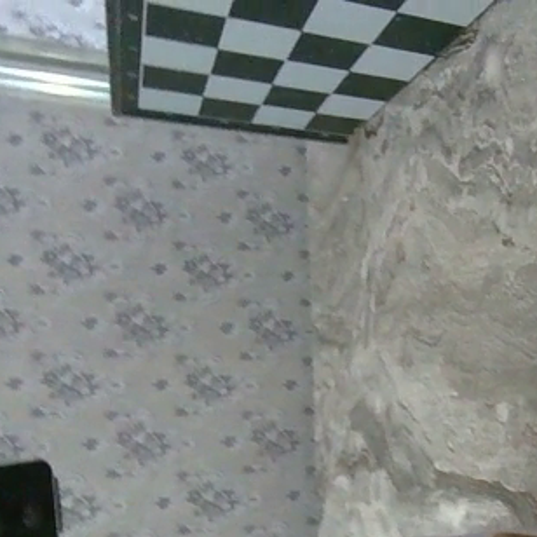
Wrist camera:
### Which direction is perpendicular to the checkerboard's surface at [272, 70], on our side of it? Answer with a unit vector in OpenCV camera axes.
x=0.00, y=0.99, z=-0.12

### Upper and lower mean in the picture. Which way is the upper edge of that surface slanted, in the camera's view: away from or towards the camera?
towards

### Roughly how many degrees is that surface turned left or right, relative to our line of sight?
3 degrees left

